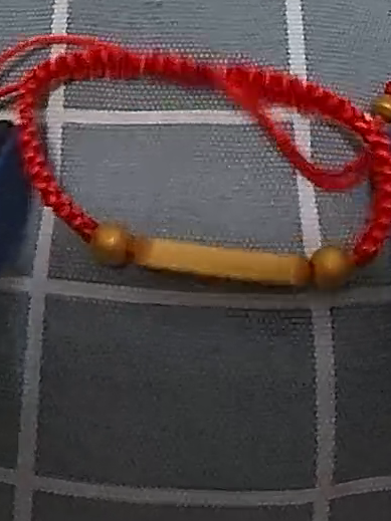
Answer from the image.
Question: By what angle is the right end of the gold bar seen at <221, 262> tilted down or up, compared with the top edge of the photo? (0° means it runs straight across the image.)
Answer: down by 7°

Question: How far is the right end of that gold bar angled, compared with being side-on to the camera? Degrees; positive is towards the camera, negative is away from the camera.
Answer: -3

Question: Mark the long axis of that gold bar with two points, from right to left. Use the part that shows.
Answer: <312, 272> and <131, 249>

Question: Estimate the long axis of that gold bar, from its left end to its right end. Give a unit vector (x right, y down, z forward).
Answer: (0.99, 0.15, 0.02)

